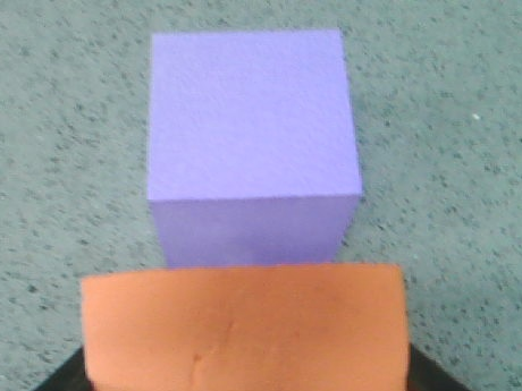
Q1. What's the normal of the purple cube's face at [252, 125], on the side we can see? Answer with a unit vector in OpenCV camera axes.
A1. [0.02, -0.49, -0.87]

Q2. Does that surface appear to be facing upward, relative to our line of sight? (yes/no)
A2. Yes.

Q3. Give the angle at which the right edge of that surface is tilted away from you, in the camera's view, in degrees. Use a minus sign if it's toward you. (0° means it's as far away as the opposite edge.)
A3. 0

